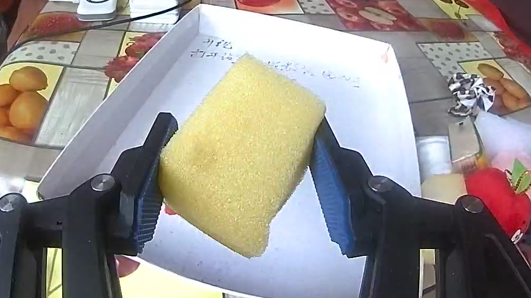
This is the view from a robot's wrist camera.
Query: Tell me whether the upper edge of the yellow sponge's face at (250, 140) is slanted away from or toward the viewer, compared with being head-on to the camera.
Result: Away
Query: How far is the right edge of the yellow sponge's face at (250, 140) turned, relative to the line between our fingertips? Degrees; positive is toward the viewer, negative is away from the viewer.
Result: -7
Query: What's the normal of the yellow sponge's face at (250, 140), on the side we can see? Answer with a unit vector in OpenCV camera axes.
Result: x=0.20, y=-0.33, z=-0.92
